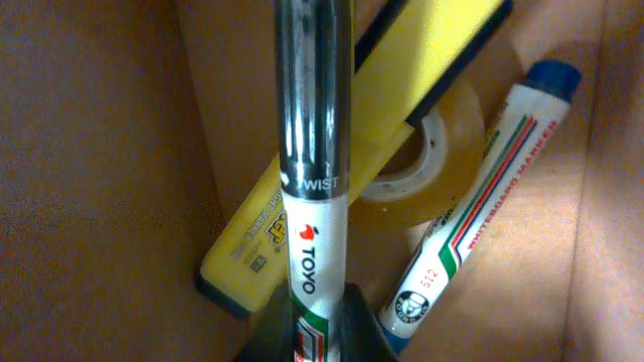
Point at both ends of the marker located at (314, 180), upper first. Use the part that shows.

(313, 0) and (316, 361)

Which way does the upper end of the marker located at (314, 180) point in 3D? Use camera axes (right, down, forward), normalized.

[0.00, -0.93, -0.36]

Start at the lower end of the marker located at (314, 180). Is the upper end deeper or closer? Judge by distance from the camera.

closer

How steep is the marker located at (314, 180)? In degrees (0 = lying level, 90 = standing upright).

3°

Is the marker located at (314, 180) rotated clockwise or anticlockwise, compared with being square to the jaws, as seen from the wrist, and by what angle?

0°

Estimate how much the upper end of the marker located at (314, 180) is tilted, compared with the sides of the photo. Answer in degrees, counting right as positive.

-1

